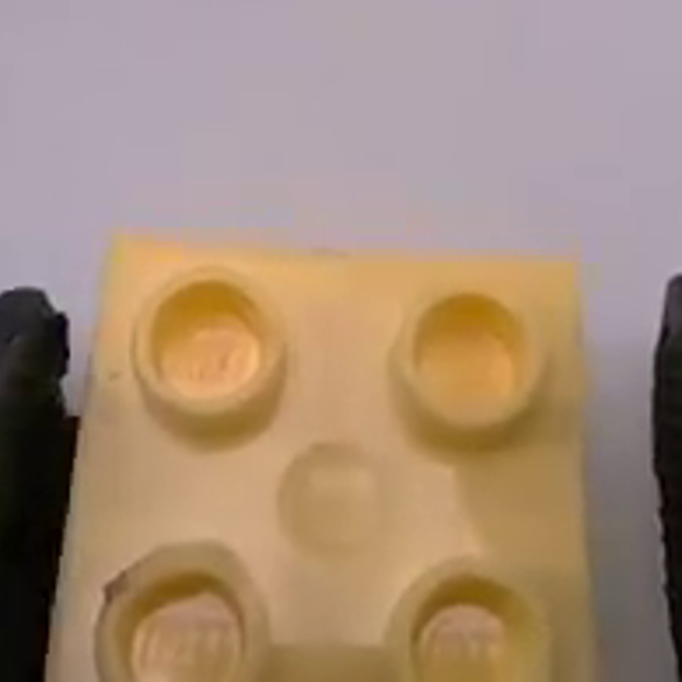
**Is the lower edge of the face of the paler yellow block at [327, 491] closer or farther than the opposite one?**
Closer

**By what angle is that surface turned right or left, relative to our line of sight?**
Right by 3°

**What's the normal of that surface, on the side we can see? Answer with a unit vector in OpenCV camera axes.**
x=0.05, y=-0.28, z=-0.96

